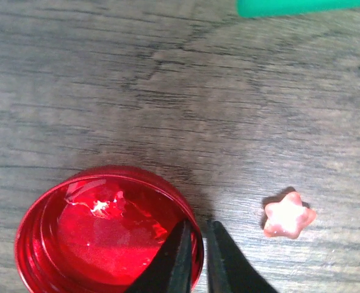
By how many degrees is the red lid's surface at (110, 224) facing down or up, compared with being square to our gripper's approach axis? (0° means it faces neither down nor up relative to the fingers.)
up by 6°

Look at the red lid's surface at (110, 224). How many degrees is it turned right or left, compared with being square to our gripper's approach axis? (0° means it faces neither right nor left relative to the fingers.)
right by 3°

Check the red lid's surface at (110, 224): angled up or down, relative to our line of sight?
down

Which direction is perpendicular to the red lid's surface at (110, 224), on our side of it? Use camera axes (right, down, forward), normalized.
(-0.03, 0.32, -0.95)

